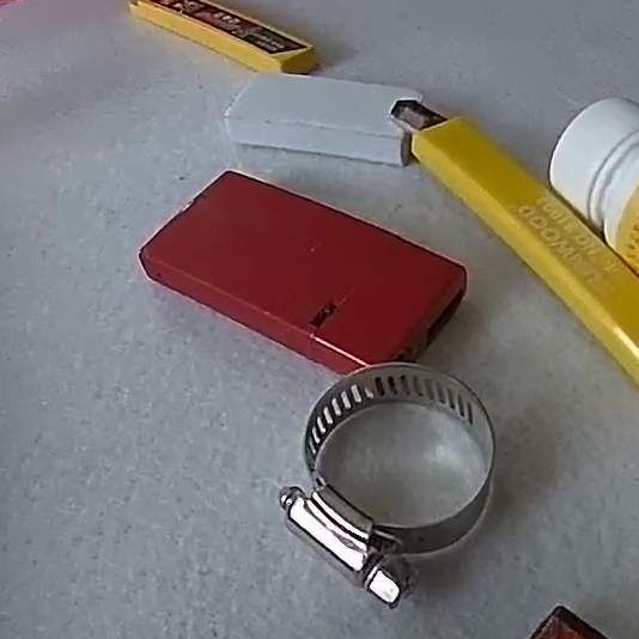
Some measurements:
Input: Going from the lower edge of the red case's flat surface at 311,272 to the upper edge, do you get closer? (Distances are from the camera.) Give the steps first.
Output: Normal (right, down, forward): x=-0.12, y=-0.63, z=-0.77
Result: no
